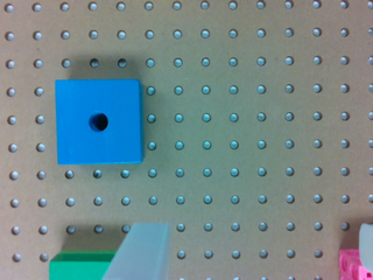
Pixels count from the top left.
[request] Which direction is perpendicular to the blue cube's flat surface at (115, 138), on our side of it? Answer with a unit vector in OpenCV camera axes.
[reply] [-0.01, 0.02, -1.00]
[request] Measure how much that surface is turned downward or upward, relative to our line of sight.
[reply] Down by 1 degree
